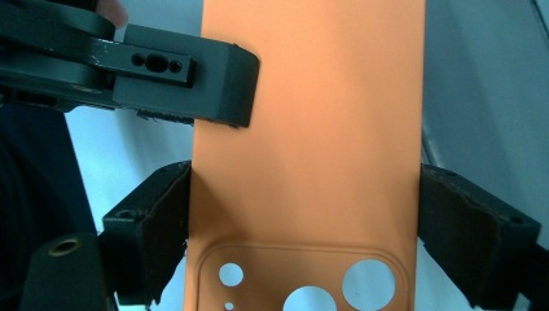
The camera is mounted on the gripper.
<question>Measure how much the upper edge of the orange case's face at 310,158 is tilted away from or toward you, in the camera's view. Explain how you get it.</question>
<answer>Normal (right, down, forward): x=0.00, y=0.01, z=-1.00
Result: 1 degree toward</answer>
